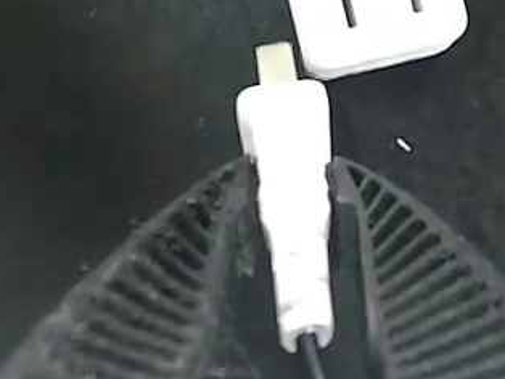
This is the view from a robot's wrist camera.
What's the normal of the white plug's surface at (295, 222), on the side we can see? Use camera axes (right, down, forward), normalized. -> (0.08, -0.31, -0.95)
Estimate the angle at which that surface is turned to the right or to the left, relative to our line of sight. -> To the right by 8°.
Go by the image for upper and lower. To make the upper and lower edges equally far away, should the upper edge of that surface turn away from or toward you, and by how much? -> Turn it toward me by 16°.
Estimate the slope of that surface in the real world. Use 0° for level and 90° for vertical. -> 24°.
